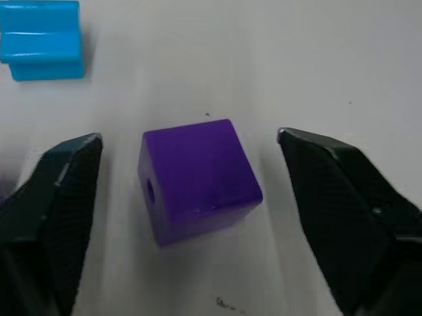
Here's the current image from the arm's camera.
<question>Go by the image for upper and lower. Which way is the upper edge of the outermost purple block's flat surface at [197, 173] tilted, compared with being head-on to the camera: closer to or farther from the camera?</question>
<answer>farther</answer>
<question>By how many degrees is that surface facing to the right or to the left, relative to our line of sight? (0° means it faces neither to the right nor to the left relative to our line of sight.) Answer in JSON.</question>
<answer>{"direction": "right", "degrees": 11}</answer>
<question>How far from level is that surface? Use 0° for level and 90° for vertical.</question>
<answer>3°</answer>
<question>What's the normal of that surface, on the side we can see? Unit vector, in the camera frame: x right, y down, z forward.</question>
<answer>x=0.21, y=-0.47, z=-0.86</answer>
